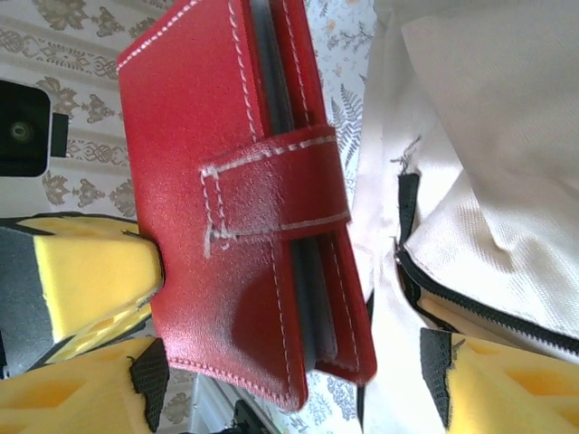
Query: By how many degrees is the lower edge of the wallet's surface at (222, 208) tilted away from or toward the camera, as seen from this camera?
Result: Away by 8 degrees
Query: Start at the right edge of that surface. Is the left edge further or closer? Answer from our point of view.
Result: Further
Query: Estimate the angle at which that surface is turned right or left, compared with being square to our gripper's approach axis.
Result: Left by 40 degrees
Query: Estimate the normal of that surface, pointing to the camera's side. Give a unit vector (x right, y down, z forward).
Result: x=-0.63, y=0.11, z=-0.77
